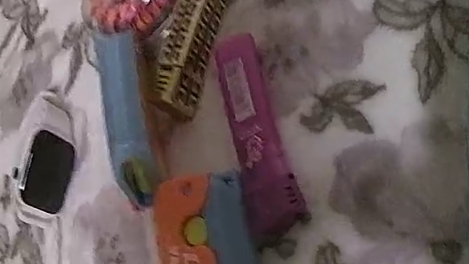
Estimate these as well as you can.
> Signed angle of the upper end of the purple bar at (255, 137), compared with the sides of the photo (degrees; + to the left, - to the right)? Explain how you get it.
Ends: upper (234, 34); lower (284, 237)
Result: 14
